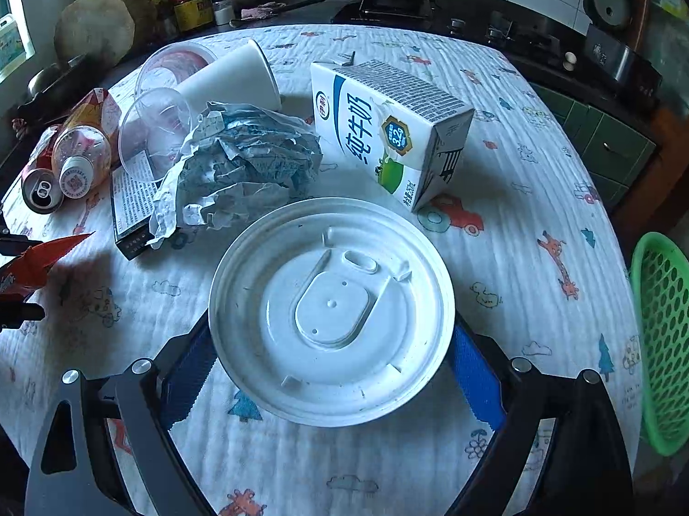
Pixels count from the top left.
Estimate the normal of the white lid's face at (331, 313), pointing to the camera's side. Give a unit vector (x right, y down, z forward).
[0.02, -0.51, -0.86]
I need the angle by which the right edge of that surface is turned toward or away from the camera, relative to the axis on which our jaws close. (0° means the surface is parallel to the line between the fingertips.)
Toward the camera by 2 degrees
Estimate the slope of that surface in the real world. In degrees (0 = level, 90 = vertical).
1 degree
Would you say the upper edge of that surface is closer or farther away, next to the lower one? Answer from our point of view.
Farther away
